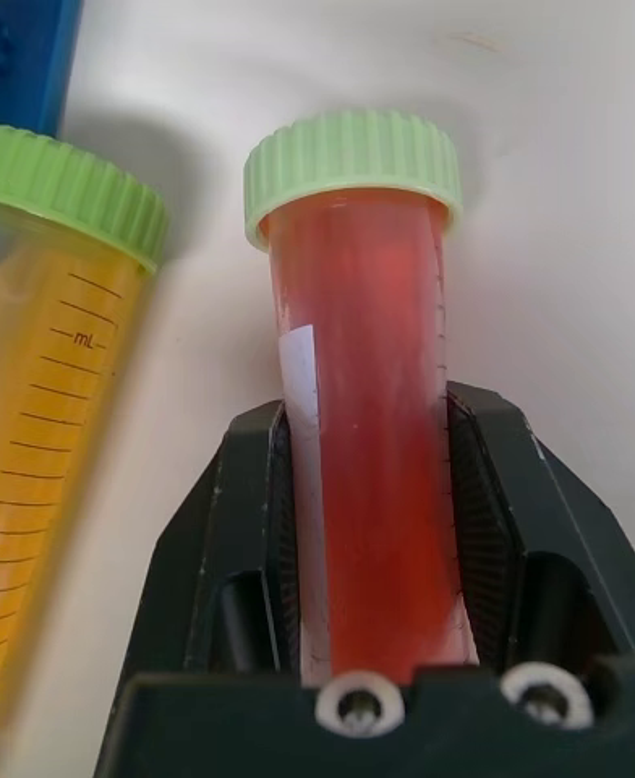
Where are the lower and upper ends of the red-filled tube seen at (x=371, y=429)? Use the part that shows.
(x=396, y=682) and (x=347, y=189)
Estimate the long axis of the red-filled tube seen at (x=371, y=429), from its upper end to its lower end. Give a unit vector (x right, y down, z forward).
[0.09, 0.99, -0.04]
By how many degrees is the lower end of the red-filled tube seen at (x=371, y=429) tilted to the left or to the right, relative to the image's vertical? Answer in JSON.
{"direction": "right", "degrees": 6}
